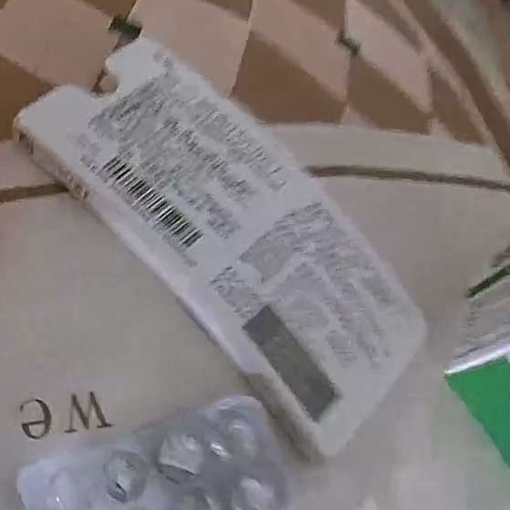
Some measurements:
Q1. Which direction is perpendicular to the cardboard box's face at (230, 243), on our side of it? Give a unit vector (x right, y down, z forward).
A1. x=0.38, y=-0.42, z=-0.82

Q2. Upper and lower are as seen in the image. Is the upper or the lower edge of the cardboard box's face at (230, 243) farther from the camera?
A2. Upper

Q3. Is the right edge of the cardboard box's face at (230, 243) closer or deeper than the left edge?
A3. Deeper

